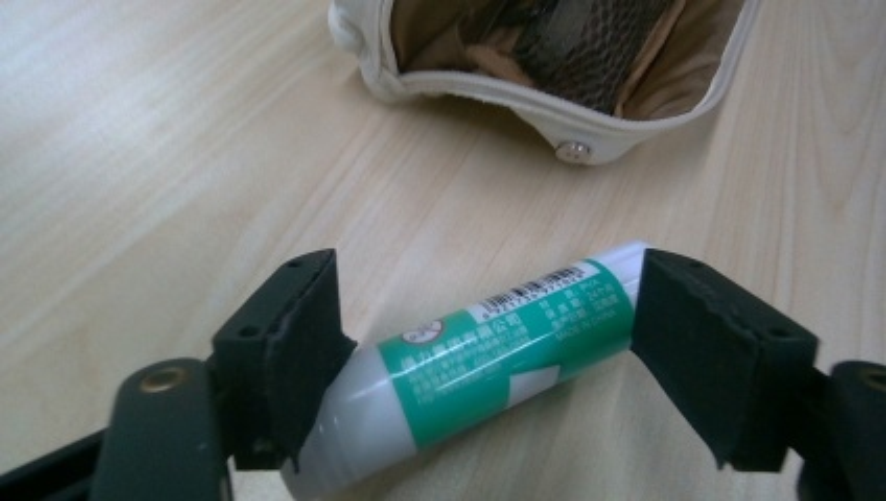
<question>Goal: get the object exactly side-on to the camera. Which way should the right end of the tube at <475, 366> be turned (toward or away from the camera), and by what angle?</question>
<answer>turn it toward the camera by 15 deg</answer>
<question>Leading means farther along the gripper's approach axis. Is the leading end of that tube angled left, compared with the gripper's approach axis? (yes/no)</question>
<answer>no</answer>
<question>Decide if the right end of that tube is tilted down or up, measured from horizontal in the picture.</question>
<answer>up</answer>
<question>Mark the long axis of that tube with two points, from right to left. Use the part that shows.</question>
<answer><661, 270> and <279, 466></answer>
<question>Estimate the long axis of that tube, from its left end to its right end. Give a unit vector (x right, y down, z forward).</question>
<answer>[0.89, -0.38, 0.26]</answer>
